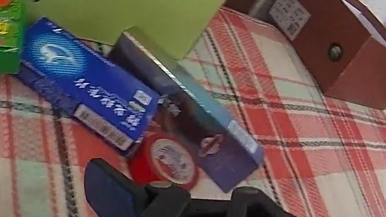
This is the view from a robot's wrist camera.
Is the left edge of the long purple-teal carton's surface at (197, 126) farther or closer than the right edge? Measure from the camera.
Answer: farther
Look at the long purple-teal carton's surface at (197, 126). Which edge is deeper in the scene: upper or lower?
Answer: lower
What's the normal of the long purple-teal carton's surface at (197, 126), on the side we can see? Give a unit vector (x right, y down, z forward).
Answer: (-0.29, 0.36, -0.89)
